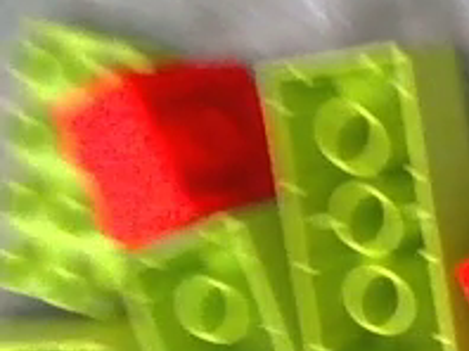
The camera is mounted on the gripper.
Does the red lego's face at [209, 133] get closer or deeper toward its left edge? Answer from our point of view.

Closer

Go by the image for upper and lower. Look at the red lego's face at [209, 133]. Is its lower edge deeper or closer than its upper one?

Closer

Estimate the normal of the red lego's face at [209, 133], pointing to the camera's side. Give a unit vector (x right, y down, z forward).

[0.59, -0.41, -0.70]

